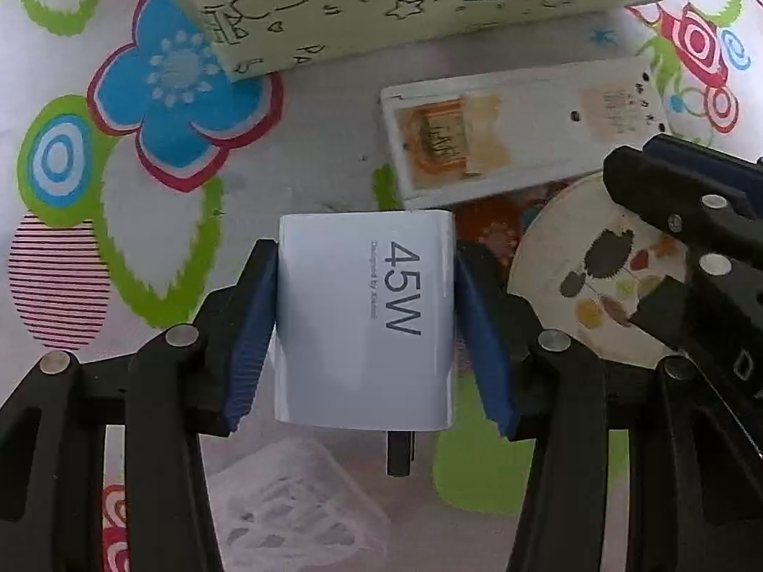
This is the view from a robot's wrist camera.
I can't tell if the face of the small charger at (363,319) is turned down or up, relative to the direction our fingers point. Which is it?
up

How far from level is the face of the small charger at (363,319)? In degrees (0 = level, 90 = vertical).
12°

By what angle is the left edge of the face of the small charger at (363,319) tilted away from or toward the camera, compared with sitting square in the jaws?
away from the camera by 9°

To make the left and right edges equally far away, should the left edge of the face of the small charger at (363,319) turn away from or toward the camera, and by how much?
turn it toward the camera by 8°

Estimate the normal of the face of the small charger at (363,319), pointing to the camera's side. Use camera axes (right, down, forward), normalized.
[-0.10, 0.02, -0.99]

